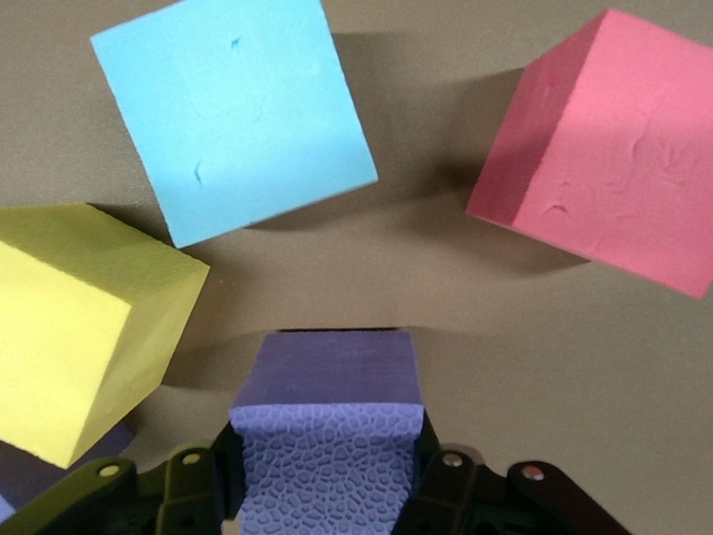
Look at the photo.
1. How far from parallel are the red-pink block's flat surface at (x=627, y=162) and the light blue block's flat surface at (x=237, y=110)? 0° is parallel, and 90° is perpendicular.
1°
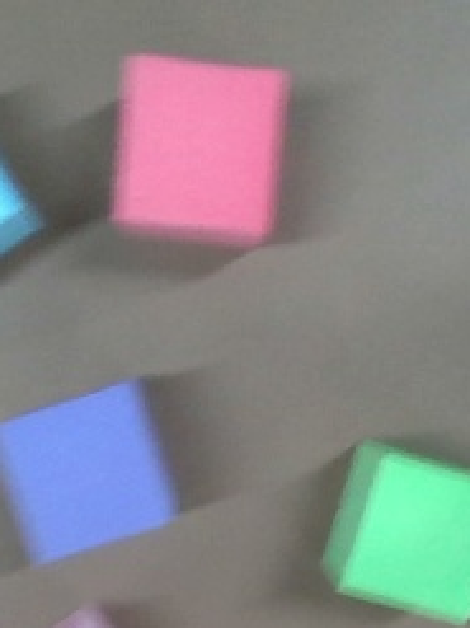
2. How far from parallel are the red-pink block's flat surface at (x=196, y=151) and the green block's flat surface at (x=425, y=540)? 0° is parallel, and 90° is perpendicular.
1°
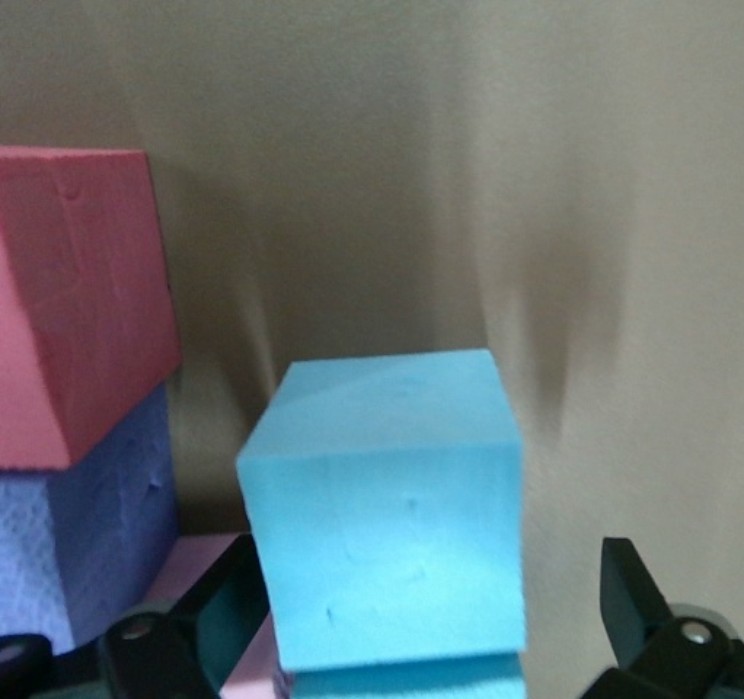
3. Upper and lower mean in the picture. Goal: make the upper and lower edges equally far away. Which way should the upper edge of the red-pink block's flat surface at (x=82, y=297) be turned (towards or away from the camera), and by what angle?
turn it 5° towards the camera
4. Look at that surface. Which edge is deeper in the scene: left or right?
the right edge
